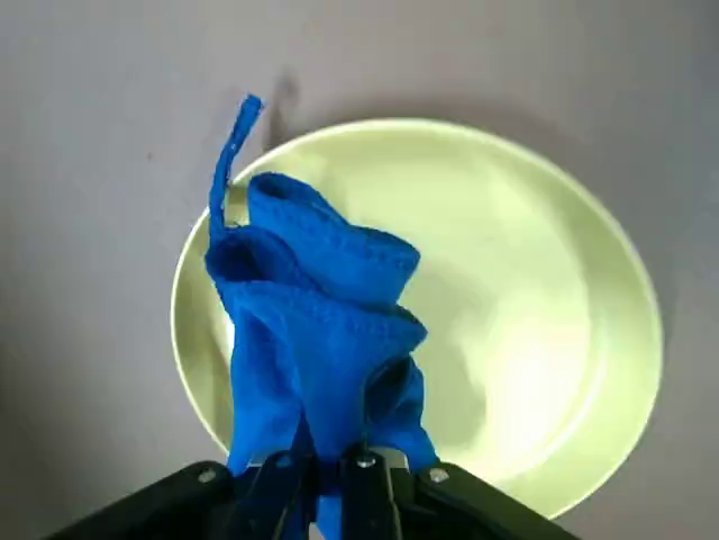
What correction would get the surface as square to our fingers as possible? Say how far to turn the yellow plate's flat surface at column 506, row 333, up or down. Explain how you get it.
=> Normal (right, down, forward): x=-0.21, y=0.33, z=-0.92
Fingers: x=0.01, y=-0.11, z=0.99
Result: turn it 13° up
